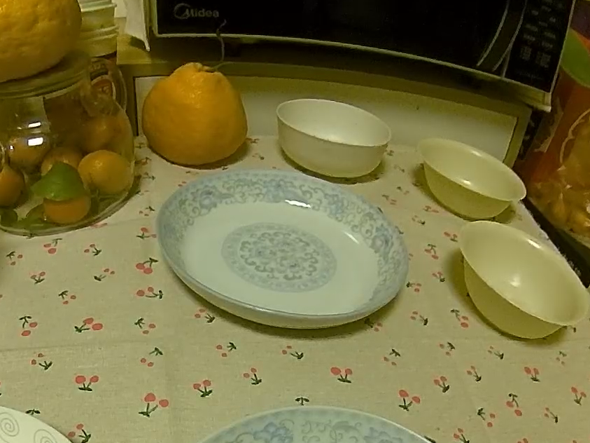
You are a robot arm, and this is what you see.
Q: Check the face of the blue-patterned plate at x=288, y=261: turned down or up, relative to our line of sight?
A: Up.
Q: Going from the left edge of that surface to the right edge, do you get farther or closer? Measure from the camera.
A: Farther.
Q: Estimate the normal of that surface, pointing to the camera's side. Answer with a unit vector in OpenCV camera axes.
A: (0.14, -0.83, -0.54)
